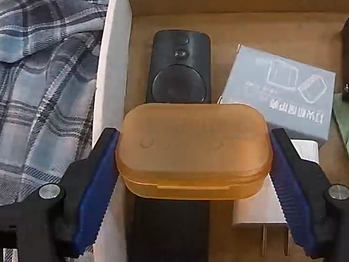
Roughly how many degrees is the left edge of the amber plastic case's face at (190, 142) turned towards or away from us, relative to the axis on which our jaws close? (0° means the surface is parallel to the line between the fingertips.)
Away from us by 3 degrees

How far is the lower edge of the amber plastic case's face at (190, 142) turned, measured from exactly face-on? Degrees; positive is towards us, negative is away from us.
32

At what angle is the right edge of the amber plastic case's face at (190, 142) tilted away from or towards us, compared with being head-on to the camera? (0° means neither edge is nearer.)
Towards us by 3 degrees

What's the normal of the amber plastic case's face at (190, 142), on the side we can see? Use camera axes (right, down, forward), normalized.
x=-0.08, y=-0.56, z=-0.82

